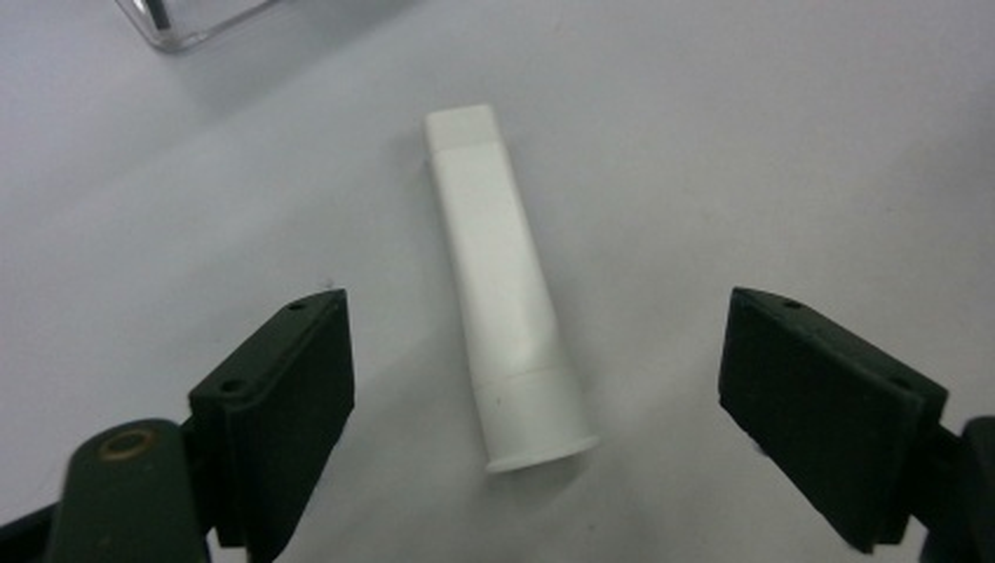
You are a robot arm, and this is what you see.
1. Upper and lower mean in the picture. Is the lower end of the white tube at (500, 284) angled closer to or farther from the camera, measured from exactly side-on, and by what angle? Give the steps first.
Ends: lower (541, 463); upper (459, 106)
Axis, upper to lower (right, down, forward): x=0.21, y=0.93, z=-0.31
Result: Closer to the camera by 20°.
